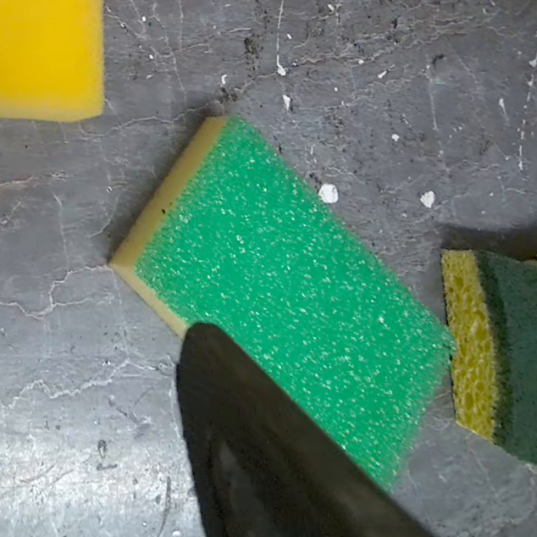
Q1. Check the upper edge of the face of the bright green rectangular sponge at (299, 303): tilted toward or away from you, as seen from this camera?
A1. toward me

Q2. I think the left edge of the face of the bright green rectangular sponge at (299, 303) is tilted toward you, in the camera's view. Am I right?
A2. yes

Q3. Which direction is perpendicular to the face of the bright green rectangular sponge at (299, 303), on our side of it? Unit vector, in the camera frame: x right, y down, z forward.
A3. [0.65, 0.09, -0.76]

